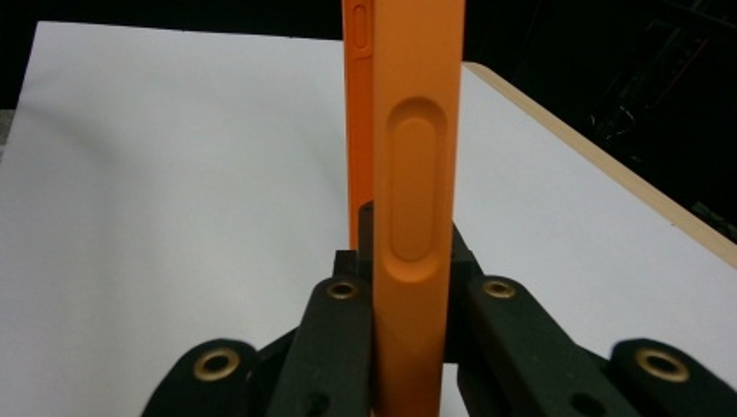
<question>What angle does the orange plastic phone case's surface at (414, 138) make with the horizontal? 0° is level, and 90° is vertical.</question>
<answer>66 degrees</answer>
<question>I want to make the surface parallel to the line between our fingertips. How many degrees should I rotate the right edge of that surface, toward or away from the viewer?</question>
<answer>0 degrees</answer>
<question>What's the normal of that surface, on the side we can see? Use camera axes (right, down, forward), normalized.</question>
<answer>(0.01, 0.30, -0.95)</answer>
